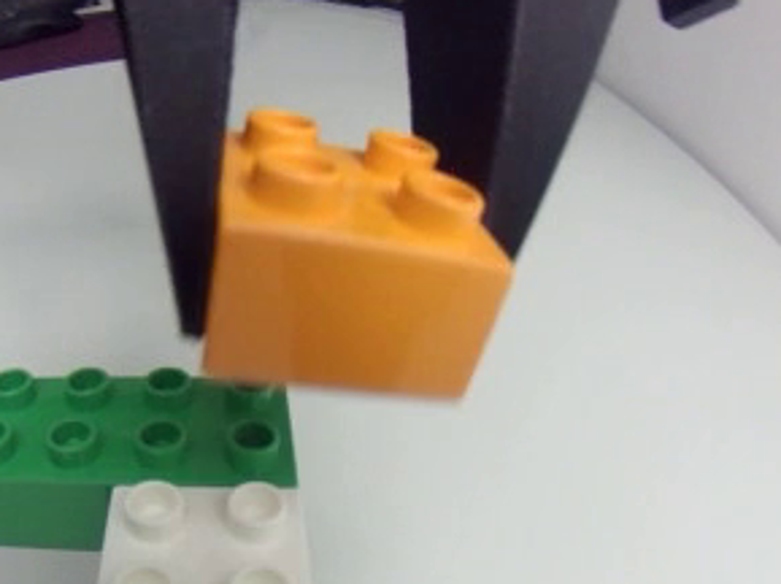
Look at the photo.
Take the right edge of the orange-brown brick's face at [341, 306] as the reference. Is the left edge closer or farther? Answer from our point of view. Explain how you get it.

Normal (right, down, forward): (0.23, 0.40, -0.88)
Result: Closer

